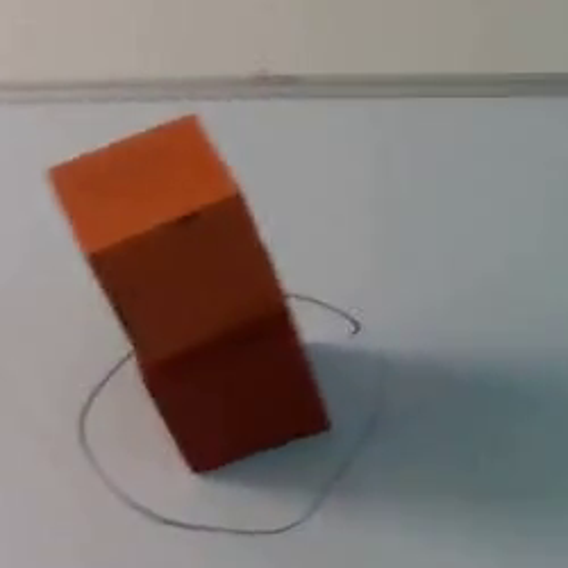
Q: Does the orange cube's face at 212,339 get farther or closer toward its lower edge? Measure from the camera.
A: farther
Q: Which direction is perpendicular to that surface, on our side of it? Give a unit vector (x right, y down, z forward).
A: x=0.27, y=0.55, z=-0.79
